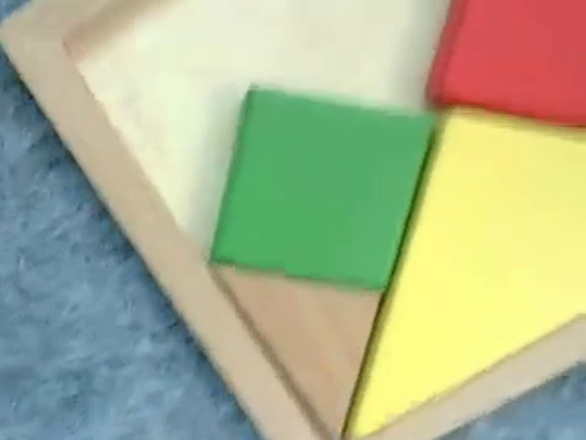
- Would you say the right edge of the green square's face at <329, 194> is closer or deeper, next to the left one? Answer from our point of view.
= Deeper.
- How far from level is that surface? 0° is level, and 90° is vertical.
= 1 deg.
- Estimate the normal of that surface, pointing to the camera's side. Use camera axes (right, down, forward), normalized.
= x=0.22, y=0.03, z=-0.98
